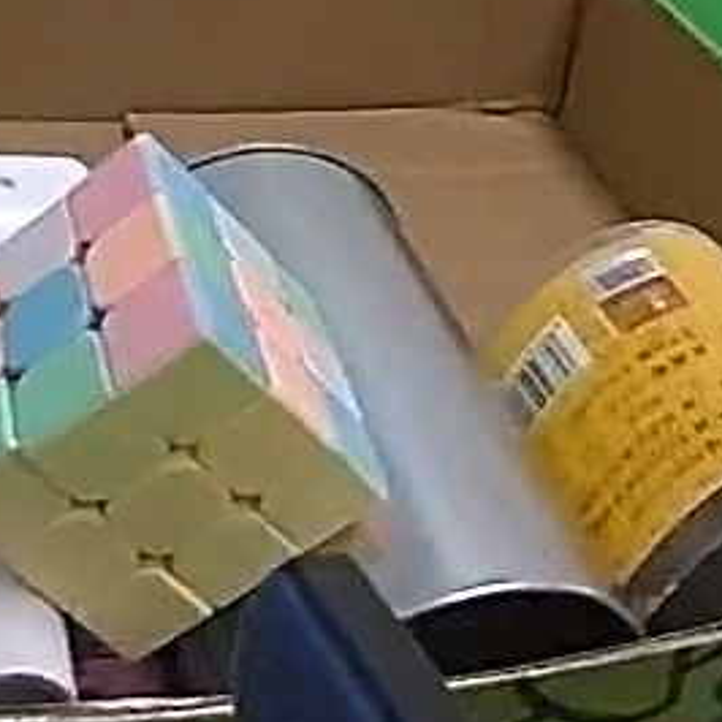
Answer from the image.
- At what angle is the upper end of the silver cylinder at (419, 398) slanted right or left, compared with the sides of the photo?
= 25 degrees left
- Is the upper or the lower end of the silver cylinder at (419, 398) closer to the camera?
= lower
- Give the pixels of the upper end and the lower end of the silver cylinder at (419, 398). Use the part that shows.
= (279, 114) and (545, 686)
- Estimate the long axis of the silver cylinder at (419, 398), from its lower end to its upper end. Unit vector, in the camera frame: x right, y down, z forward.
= [-0.29, -0.62, 0.72]
